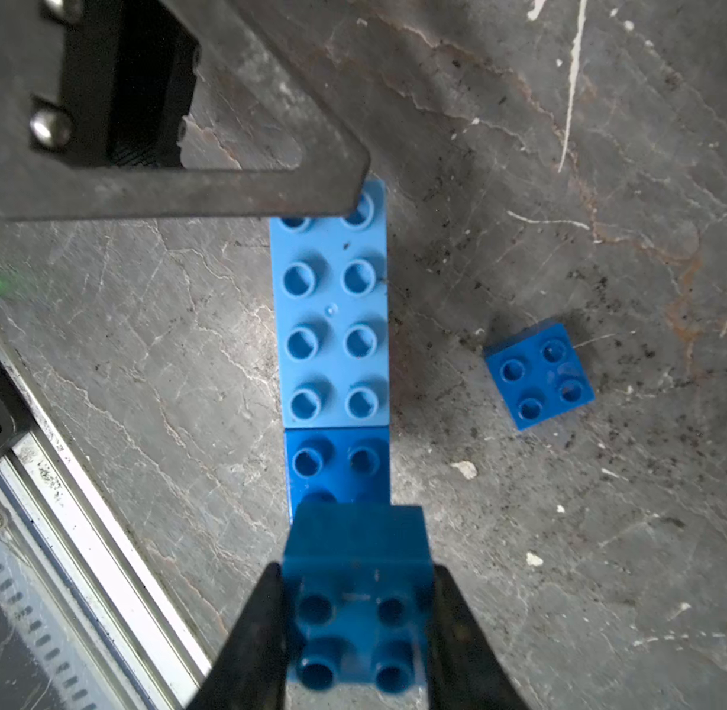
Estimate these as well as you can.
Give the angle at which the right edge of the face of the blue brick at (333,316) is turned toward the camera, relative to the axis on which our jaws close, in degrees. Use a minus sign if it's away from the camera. 1
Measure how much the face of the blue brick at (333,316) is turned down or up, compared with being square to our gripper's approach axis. 17° up
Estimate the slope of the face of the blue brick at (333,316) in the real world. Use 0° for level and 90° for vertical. 11°
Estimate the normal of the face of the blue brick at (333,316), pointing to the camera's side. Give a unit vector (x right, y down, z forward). x=-0.03, y=0.17, z=-0.98
